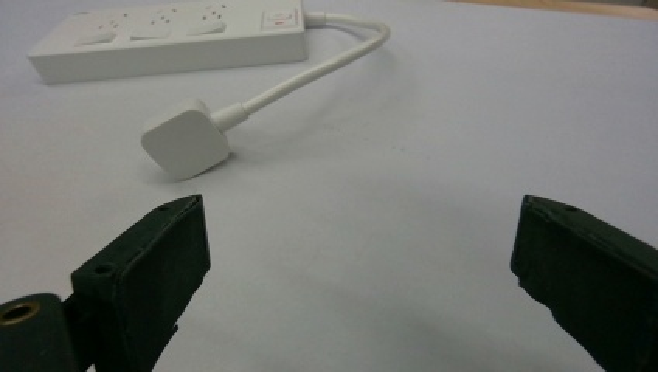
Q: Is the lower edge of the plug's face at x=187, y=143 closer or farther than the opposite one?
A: Farther.
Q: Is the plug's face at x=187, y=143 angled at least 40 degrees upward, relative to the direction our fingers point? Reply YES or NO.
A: NO
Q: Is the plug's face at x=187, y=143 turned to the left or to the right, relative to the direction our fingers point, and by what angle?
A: 21 degrees right.
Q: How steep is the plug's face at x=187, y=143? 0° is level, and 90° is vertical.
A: 84 degrees.
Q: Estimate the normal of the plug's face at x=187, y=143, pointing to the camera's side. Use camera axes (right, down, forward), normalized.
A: x=0.34, y=0.61, z=-0.72
